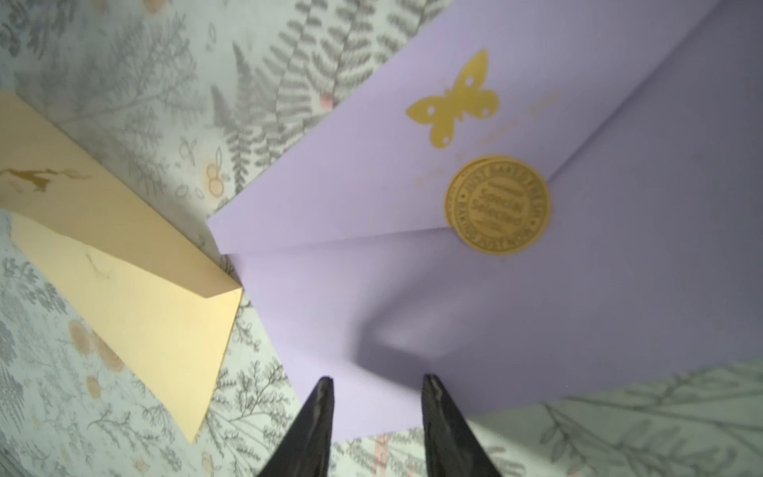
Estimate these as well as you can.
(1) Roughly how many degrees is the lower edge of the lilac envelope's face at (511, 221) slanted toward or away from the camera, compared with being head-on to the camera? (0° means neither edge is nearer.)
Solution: Away by 7°.
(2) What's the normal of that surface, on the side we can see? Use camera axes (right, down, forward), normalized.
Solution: [-0.35, 0.17, -0.92]
